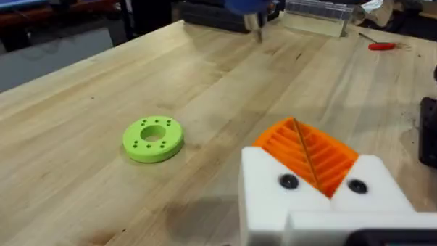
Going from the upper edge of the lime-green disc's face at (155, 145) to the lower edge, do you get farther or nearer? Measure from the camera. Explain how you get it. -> Normal (right, down, forward): (0.00, -0.77, -0.64)
Result: Nearer
